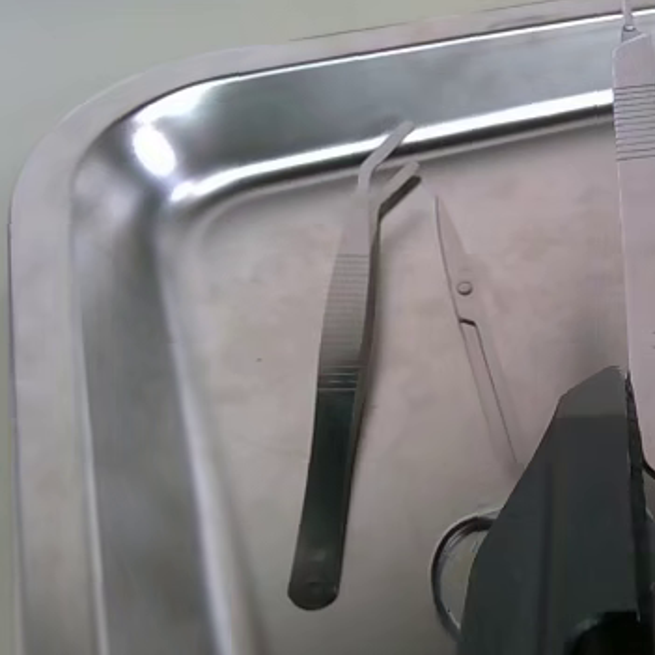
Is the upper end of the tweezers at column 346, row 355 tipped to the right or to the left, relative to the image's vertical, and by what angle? To the right by 9°.
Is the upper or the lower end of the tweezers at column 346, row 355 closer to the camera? The lower end.
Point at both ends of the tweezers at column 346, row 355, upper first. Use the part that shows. column 384, row 117 and column 307, row 609
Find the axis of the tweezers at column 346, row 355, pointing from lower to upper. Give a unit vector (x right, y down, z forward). [0.13, -0.78, 0.61]
